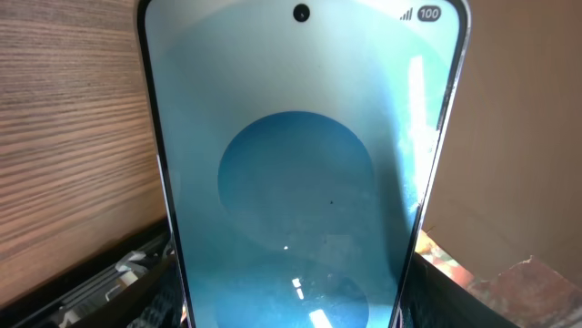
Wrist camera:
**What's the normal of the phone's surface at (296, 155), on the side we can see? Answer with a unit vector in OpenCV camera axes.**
x=0.02, y=0.37, z=-0.93

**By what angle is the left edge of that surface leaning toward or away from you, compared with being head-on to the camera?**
2 deg toward

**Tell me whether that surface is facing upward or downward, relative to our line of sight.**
down

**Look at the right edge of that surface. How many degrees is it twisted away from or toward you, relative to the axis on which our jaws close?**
1 deg away

